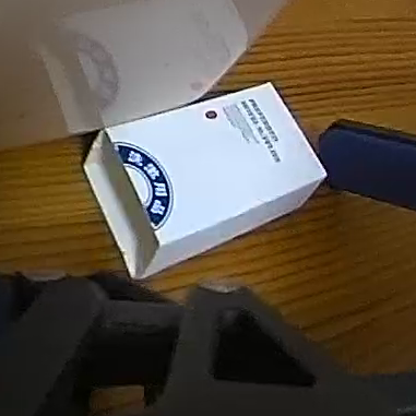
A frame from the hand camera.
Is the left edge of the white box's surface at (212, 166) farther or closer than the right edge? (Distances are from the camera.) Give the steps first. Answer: Normal (right, down, forward): x=0.52, y=-0.43, z=-0.74
Result: closer
